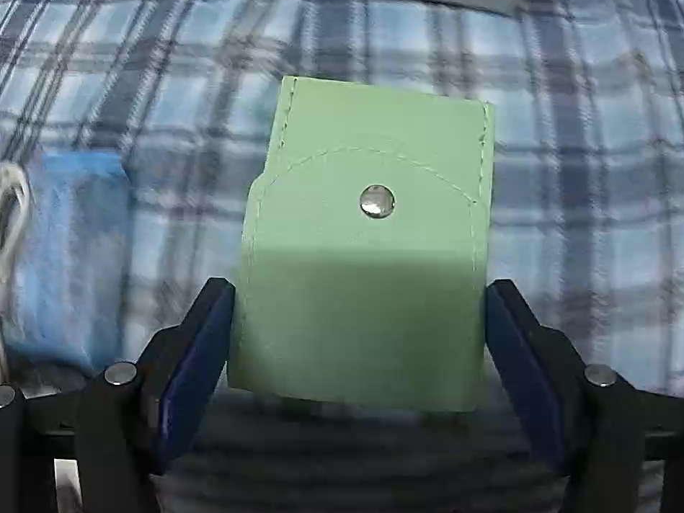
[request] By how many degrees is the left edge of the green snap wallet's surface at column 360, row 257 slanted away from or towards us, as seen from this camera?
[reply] 2° towards
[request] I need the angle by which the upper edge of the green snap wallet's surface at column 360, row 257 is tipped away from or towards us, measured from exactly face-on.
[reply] 10° away
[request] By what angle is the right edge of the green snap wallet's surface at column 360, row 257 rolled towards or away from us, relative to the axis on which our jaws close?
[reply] 1° away
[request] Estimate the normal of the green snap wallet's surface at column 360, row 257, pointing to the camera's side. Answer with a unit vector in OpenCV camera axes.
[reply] [0.00, -0.18, -0.98]
